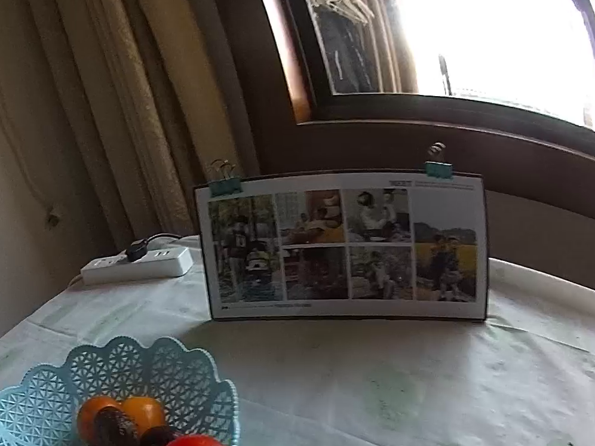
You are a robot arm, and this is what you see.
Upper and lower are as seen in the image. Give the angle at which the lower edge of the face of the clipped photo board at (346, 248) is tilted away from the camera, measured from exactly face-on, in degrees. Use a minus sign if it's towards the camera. 4
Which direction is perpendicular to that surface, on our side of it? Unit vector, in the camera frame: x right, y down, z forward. (-0.11, 0.00, -0.99)
